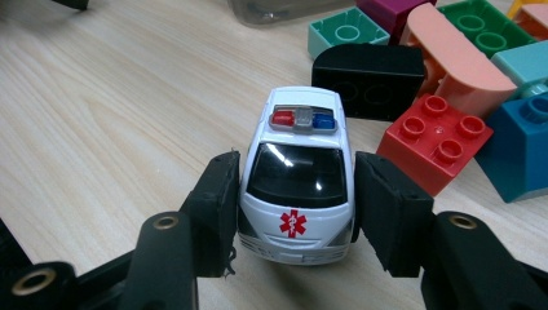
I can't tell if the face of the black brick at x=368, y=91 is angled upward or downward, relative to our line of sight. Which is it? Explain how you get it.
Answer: Normal (right, down, forward): x=-0.19, y=0.86, z=-0.48
Result: Downward.
